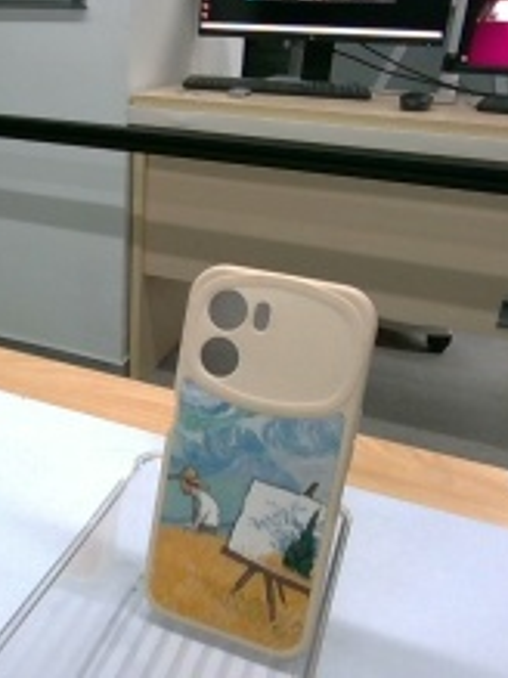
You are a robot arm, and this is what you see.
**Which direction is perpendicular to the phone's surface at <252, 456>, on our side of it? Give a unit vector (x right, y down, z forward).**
(-0.24, 0.11, -0.96)

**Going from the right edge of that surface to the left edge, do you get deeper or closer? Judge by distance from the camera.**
Deeper.

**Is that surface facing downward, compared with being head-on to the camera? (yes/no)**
Yes.

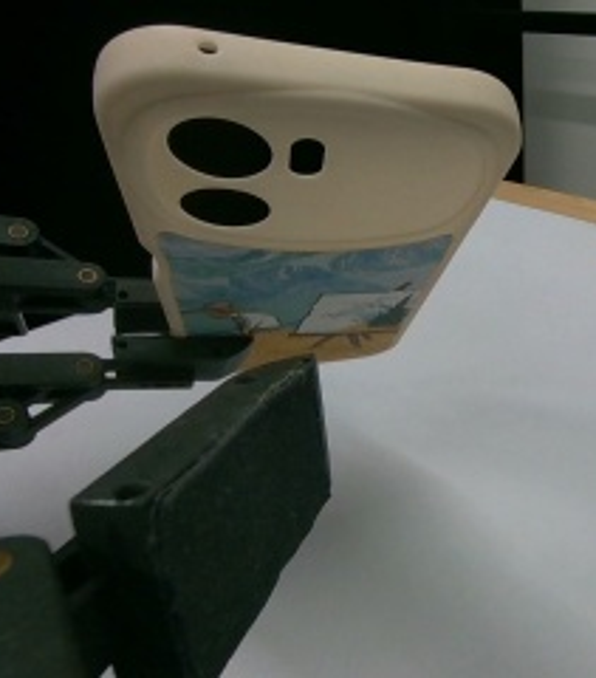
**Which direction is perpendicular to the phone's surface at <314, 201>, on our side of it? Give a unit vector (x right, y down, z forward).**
(0.08, 0.92, -0.38)

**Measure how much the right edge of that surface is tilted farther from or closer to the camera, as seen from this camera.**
Farther by 6 degrees.

